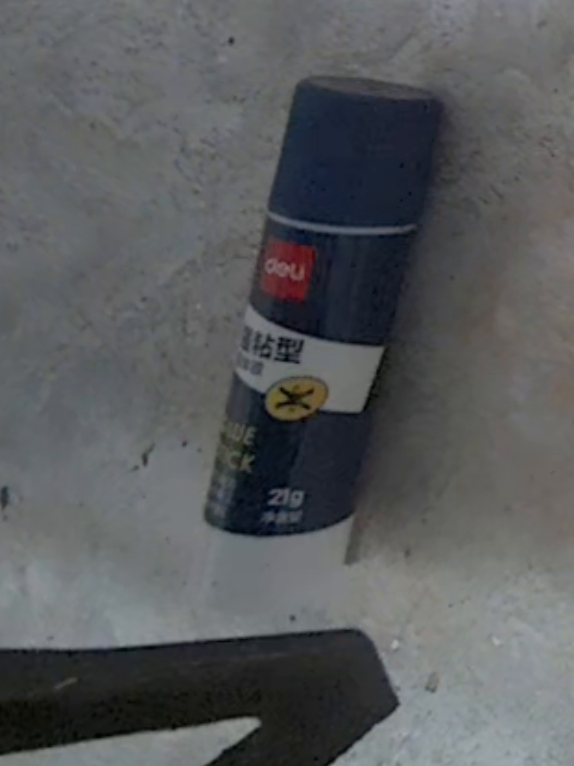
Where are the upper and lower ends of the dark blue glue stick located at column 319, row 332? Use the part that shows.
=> column 384, row 81 and column 248, row 612
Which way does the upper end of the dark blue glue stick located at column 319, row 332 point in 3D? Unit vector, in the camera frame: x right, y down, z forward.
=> [0.14, -0.95, -0.29]
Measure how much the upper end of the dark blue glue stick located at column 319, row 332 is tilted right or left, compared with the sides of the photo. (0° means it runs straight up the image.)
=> 14° right
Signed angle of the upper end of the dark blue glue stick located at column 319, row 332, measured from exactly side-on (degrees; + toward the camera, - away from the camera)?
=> 16
